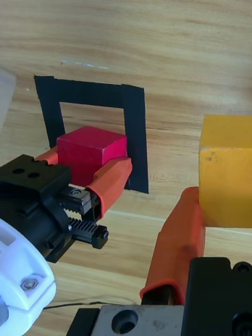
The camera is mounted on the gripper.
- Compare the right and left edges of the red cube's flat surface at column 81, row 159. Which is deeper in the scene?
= left
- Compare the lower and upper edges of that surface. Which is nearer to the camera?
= upper
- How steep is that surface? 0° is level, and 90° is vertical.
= 1°
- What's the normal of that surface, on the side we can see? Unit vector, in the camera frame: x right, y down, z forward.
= [-0.44, 0.40, -0.80]
